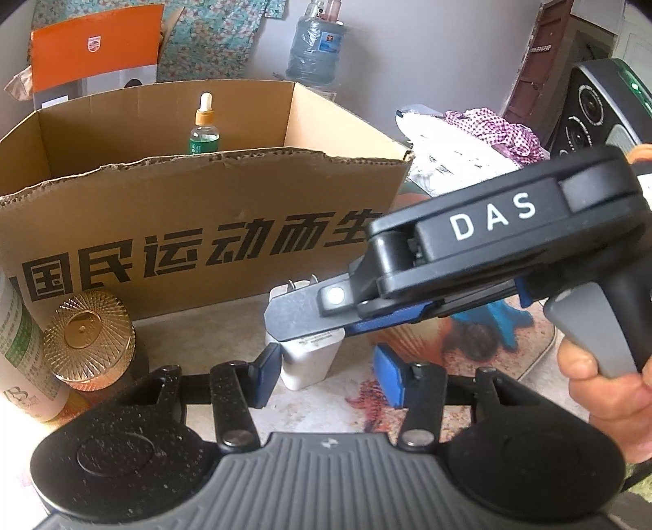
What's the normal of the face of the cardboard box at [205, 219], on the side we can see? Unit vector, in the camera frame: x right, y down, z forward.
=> (0.42, 0.71, -0.57)
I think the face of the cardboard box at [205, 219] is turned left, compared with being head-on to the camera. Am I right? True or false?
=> false
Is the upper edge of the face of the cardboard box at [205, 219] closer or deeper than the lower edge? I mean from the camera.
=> closer
